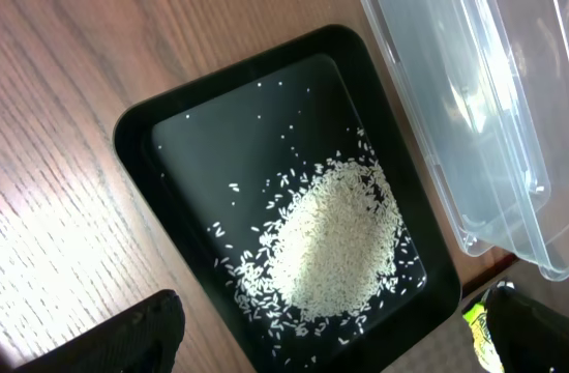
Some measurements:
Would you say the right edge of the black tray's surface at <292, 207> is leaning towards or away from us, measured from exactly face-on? Away.
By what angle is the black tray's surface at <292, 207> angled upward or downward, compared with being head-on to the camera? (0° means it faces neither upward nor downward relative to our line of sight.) Down by 9°.
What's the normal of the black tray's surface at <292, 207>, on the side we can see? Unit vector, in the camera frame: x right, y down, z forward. (0.22, 0.09, -0.97)
